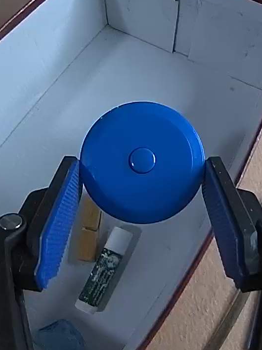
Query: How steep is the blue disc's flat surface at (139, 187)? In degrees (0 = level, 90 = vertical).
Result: 16 degrees.
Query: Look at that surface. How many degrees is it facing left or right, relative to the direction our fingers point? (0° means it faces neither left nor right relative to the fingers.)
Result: 4 degrees left.
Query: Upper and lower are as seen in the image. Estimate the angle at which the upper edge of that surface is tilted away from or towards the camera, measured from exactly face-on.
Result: 0 degrees.
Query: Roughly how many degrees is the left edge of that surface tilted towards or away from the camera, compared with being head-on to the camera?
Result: 4 degrees away from the camera.
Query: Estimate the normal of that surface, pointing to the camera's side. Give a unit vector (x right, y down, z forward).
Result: (-0.09, -0.04, -1.00)
